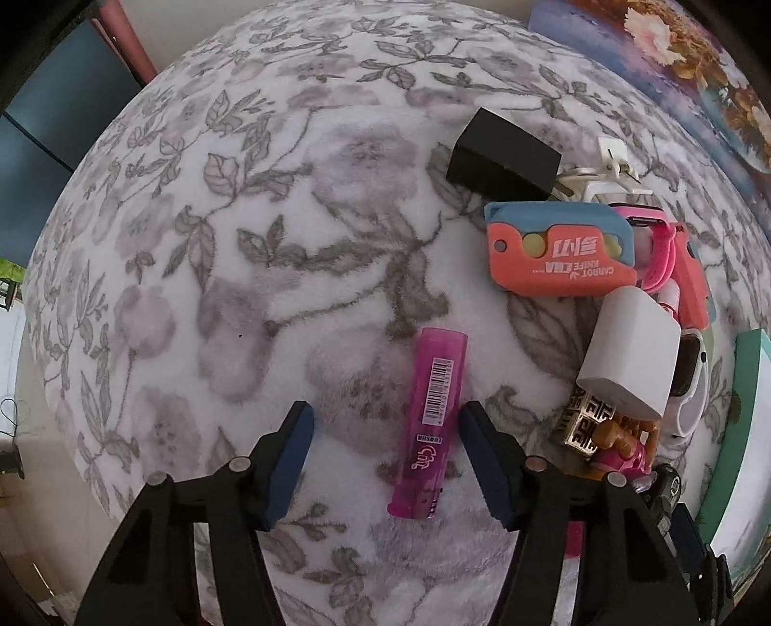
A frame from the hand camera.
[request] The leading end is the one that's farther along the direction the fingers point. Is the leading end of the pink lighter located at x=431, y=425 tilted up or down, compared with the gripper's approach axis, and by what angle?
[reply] up by 65 degrees
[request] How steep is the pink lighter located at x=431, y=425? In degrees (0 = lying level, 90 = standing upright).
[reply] 0 degrees
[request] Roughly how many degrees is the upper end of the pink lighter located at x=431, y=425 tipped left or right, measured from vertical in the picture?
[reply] right by 9 degrees
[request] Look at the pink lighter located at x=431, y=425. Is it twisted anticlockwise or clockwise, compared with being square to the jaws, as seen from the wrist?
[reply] clockwise
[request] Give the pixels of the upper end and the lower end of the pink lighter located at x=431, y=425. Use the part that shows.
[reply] x=443, y=329 and x=414, y=519
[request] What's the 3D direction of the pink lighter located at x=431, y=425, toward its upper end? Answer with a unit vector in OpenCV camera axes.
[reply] (0.14, -0.96, 0.23)
